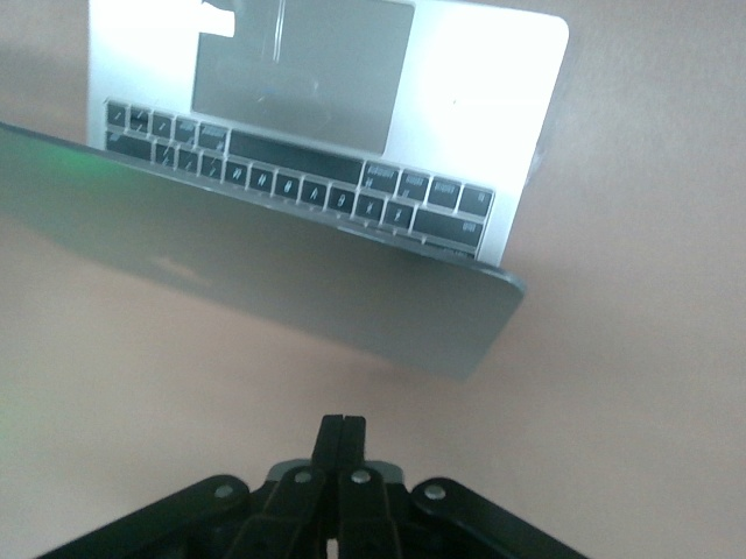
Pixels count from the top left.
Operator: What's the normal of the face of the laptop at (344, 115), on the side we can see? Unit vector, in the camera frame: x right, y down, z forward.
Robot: x=-0.24, y=0.21, z=-0.95
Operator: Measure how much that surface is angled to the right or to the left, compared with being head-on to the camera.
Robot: 18° left
